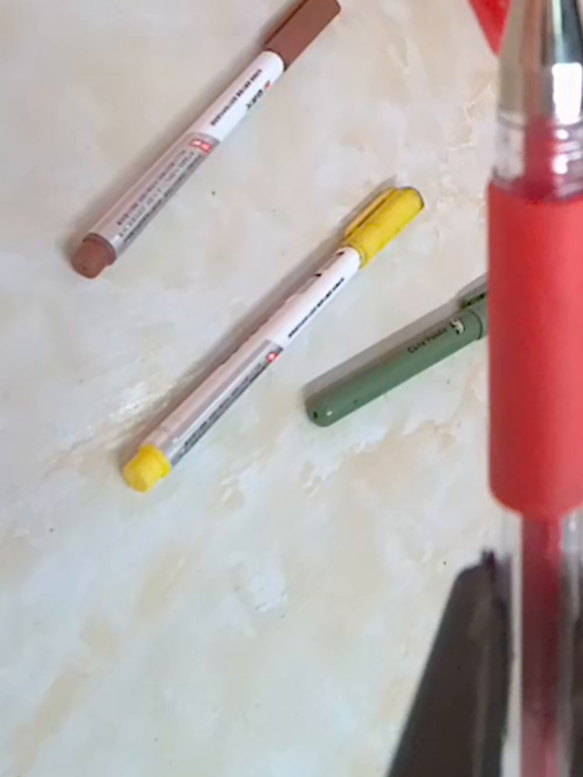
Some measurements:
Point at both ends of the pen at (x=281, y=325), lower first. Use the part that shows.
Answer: (x=128, y=483) and (x=414, y=189)
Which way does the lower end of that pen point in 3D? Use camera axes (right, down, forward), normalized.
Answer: x=-0.58, y=0.61, z=-0.54
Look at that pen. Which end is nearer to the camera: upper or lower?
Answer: lower
